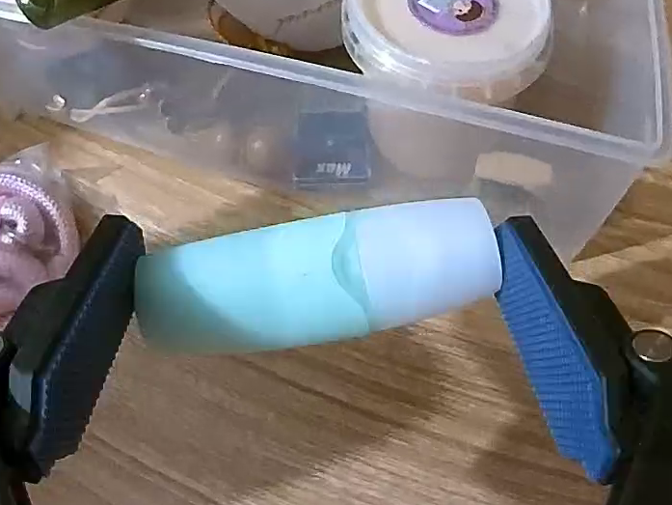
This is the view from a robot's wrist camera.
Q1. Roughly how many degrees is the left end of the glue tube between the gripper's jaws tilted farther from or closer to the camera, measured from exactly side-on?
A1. 0 degrees

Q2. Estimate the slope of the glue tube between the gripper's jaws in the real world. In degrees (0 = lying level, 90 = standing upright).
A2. 0 degrees

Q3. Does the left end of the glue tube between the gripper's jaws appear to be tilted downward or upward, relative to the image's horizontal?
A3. down

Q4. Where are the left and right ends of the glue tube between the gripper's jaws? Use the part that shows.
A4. (135, 311) and (496, 241)

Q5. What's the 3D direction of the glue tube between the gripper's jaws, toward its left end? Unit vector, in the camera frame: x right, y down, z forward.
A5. x=-0.98, y=0.20, z=-0.04

